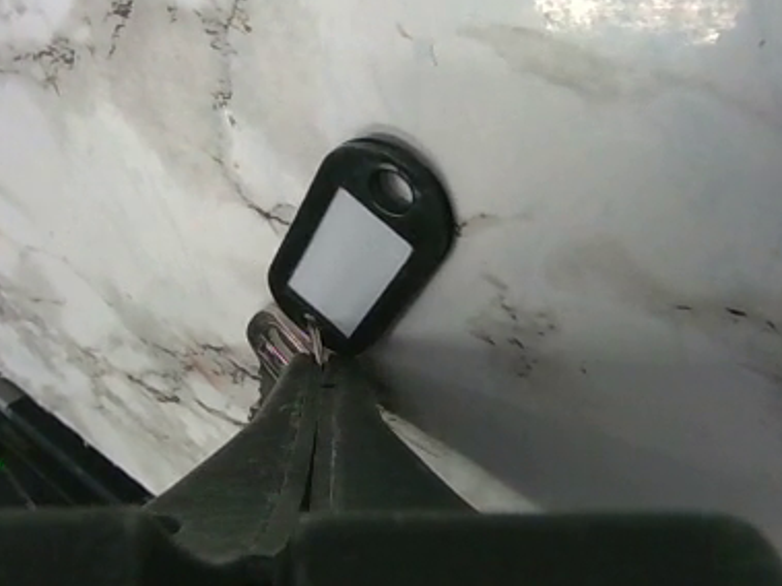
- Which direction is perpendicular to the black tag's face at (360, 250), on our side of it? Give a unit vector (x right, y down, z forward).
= x=-0.61, y=0.51, z=-0.61
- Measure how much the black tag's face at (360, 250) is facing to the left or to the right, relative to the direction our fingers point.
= left by 40°
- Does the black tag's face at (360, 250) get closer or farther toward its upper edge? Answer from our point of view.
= closer
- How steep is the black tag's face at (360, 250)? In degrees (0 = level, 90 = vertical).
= 3°
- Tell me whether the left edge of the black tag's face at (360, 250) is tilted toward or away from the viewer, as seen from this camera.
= away
